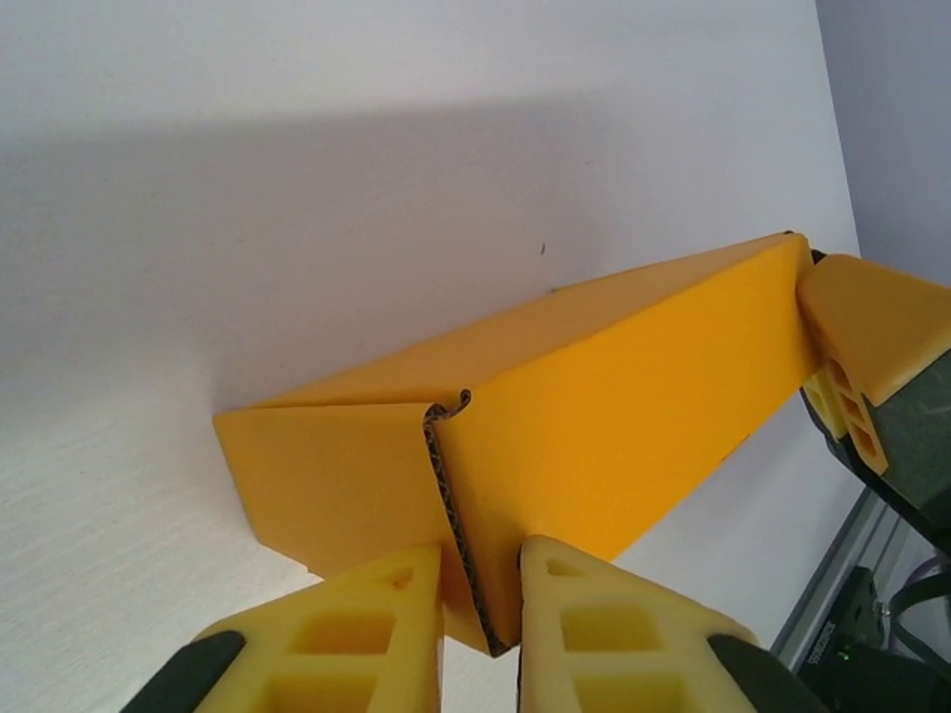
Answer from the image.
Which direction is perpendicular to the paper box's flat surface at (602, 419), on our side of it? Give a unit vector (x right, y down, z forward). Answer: x=0.67, y=-0.05, z=-0.74
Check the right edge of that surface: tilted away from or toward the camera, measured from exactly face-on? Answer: away
